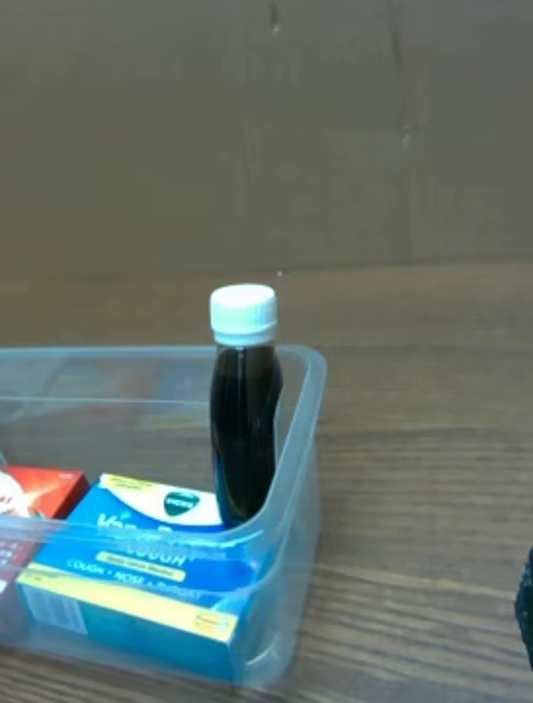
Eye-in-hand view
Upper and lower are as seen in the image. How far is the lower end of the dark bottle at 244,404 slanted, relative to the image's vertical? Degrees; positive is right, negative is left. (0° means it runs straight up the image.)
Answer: -1
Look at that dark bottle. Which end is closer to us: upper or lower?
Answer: Upper
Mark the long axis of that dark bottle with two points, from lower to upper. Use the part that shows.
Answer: 241,526 and 247,285
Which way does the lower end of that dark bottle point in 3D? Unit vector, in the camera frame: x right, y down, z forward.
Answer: x=-0.03, y=0.98, z=0.19
